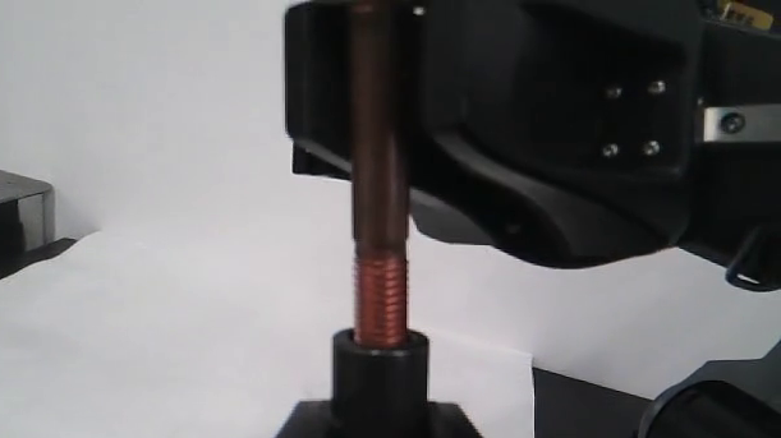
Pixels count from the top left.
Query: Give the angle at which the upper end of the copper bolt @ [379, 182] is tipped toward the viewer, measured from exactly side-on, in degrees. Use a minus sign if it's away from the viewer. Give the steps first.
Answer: Ends: upper [374, 0]; lower [384, 348]
Axis, lower to upper (right, down, forward): x=-0.03, y=-1.00, z=-0.07
Result: 1
